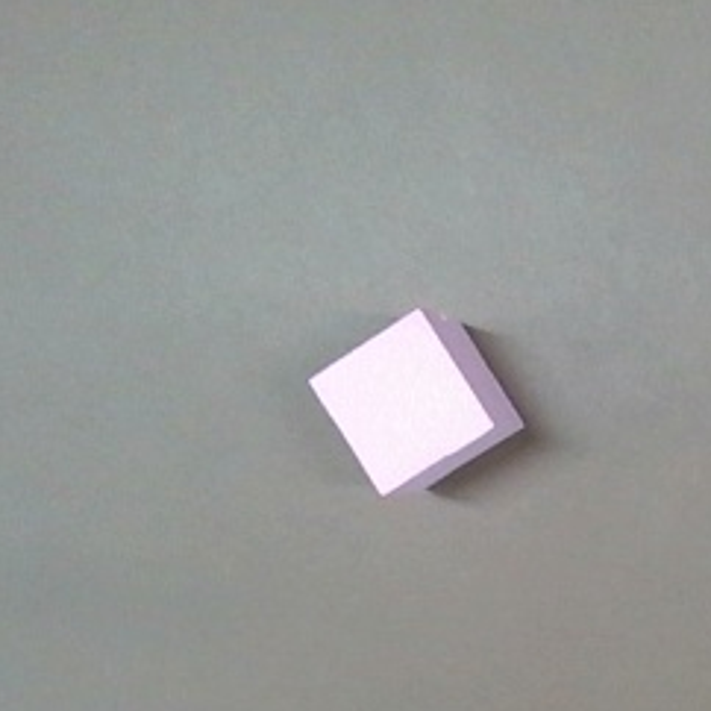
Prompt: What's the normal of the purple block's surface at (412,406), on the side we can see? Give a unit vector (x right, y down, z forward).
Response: [-0.34, -0.02, -0.94]

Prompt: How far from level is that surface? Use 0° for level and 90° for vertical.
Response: 1 degree

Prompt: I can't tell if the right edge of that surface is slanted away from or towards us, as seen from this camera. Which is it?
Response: Towards

